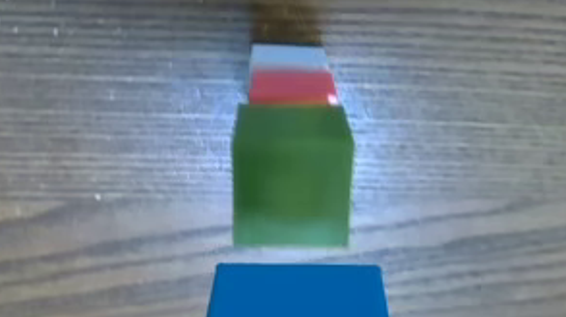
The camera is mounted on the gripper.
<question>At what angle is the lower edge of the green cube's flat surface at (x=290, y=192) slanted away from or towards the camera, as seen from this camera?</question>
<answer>18 deg away from the camera.</answer>
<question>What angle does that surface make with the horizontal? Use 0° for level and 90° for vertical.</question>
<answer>7 deg.</answer>
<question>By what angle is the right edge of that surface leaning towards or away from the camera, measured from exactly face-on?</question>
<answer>0 deg.</answer>
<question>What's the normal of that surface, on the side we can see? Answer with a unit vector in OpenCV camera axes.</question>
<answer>[-0.01, 0.25, -0.97]</answer>
